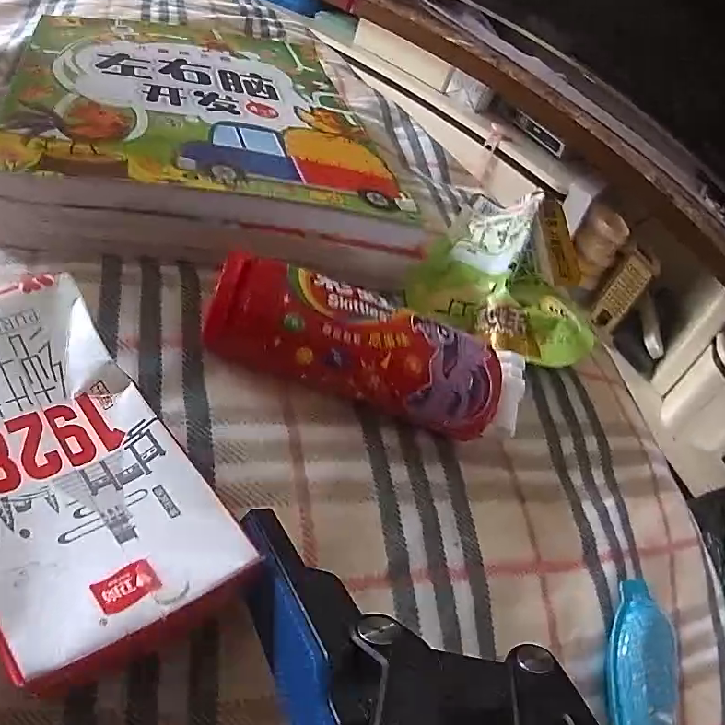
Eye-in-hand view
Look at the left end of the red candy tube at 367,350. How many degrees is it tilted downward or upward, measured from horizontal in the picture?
22 degrees up
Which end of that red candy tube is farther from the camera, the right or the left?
Right
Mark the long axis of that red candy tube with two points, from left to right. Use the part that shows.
213,292 and 516,414
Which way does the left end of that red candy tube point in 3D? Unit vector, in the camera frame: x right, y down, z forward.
[-0.91, -0.35, -0.22]
